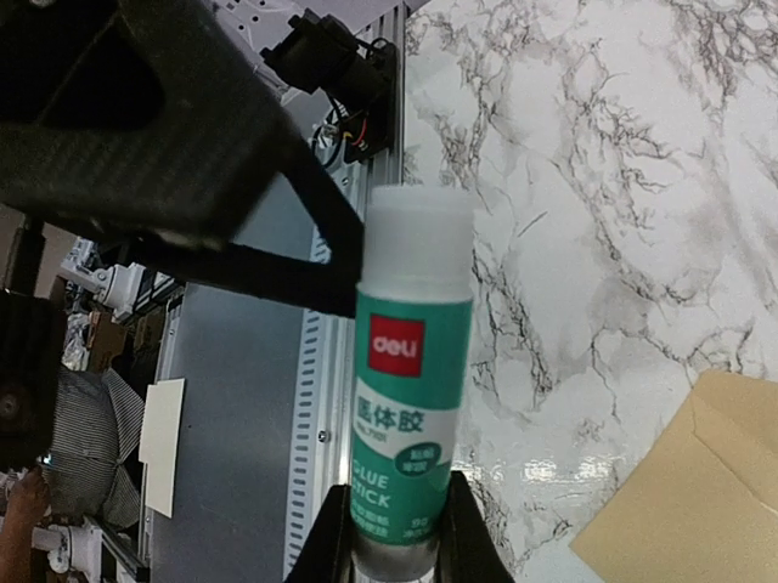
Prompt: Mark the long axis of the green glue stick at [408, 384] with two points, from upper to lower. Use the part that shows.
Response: [422, 186] and [388, 581]

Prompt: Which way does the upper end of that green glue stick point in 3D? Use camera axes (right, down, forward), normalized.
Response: [0.06, -0.98, -0.18]

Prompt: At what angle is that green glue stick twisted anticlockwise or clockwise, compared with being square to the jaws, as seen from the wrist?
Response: Clockwise by 4 degrees

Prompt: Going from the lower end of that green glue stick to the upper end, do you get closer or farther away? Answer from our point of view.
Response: Closer

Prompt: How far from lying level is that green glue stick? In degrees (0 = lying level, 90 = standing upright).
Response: 24 degrees

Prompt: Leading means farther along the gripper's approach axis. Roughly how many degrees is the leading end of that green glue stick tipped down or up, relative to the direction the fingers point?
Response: Up by 74 degrees

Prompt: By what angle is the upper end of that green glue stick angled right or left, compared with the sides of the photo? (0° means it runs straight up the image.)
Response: Right by 5 degrees

